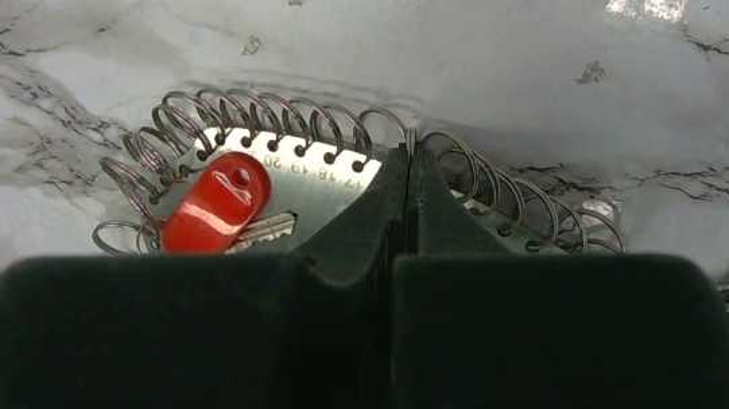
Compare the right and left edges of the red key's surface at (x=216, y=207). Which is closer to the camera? right
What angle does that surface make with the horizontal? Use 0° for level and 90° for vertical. 12°
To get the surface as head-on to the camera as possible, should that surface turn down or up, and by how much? turn it up by 18°
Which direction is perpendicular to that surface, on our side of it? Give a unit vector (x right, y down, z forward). x=-0.21, y=0.28, z=-0.94
